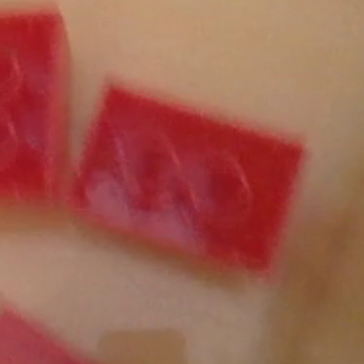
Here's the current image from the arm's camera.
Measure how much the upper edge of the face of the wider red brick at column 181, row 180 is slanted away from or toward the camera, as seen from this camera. 11° away.
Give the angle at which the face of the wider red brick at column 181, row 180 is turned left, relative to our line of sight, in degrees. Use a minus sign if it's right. -1
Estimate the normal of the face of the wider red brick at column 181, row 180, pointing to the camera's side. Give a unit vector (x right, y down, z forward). x=0.01, y=-0.18, z=-0.98
